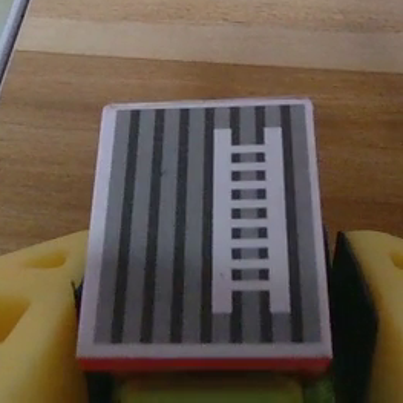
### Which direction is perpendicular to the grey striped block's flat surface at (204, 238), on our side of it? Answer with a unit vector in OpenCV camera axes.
(-0.12, -0.30, -0.94)

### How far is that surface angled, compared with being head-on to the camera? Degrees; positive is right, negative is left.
-7

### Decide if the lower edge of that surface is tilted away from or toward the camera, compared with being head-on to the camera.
toward the camera

